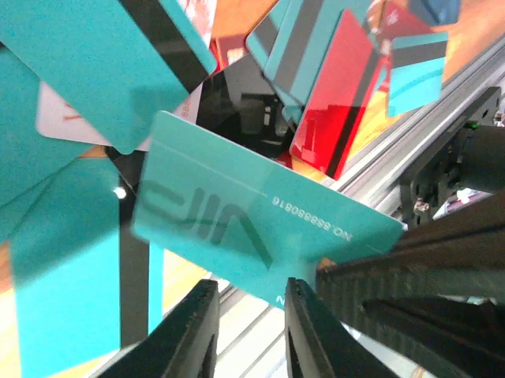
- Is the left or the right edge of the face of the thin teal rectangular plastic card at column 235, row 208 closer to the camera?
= the right edge
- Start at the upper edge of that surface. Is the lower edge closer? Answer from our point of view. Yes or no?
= no
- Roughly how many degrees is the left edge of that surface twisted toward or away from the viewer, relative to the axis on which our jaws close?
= 14° away from the viewer
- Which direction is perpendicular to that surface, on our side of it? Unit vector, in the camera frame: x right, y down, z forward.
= (-0.24, 0.34, -0.91)
